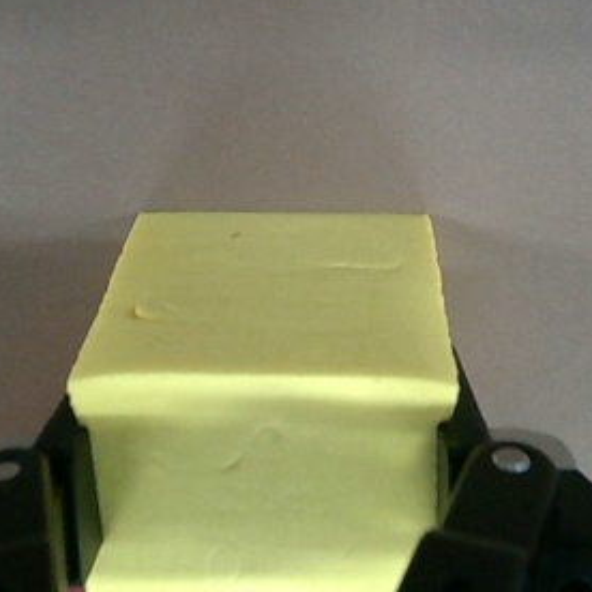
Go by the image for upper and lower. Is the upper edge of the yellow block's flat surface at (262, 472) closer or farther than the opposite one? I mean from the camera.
closer
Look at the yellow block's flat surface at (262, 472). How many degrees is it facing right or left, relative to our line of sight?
4° left
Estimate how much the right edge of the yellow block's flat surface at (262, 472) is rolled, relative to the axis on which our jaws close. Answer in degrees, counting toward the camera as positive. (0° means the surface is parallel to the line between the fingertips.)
0
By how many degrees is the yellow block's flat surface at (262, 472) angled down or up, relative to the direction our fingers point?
4° down
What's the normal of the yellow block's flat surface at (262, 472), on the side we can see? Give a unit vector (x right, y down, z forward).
x=-0.03, y=0.42, z=-0.91
